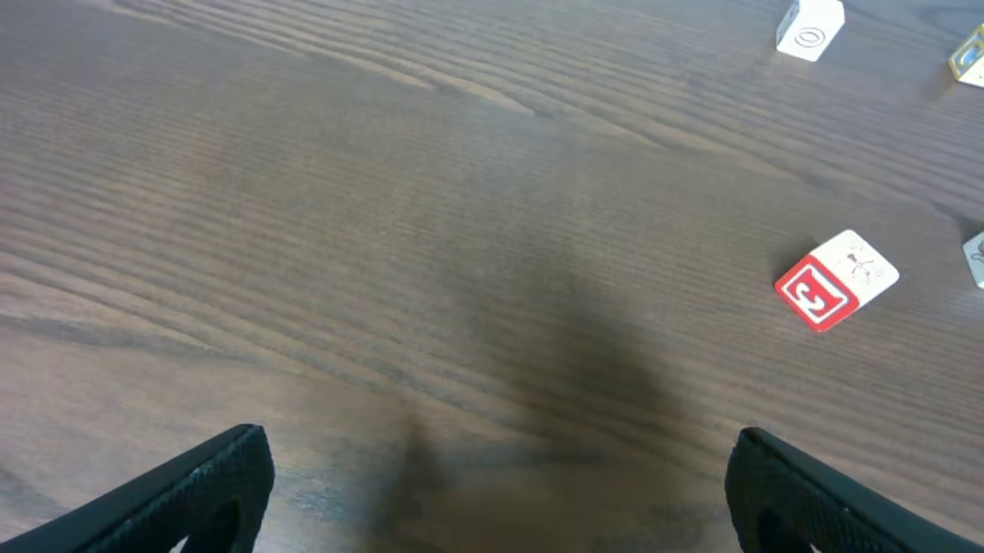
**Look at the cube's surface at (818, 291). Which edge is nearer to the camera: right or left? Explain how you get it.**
Normal (right, down, forward): x=-0.84, y=0.40, z=-0.36
Result: the right edge

